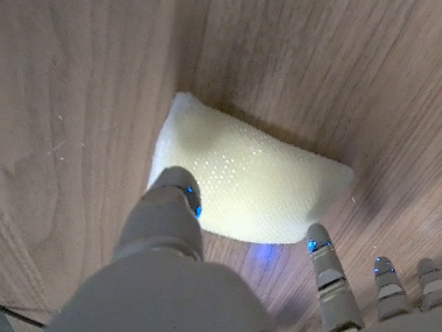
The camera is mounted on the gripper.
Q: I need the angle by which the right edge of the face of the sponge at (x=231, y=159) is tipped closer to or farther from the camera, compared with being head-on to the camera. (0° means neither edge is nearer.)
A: 4 degrees closer.
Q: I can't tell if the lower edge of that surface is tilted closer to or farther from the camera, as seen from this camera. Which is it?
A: Farther.
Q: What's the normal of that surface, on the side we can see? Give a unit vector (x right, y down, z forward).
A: (-0.07, 0.58, -0.81)
